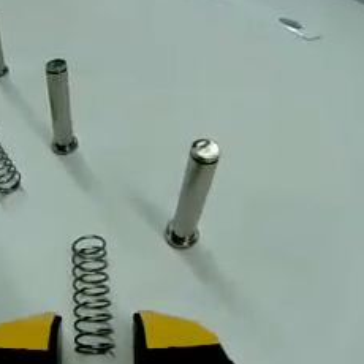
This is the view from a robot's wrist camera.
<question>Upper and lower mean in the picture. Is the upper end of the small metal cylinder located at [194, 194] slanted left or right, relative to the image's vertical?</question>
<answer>Right</answer>
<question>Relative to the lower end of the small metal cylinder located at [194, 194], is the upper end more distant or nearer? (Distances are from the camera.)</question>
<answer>Nearer</answer>
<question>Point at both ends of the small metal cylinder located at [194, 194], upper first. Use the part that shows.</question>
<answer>[208, 139] and [177, 248]</answer>
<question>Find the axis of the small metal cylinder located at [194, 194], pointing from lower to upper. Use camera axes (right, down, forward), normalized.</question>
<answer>(0.15, -0.67, -0.72)</answer>
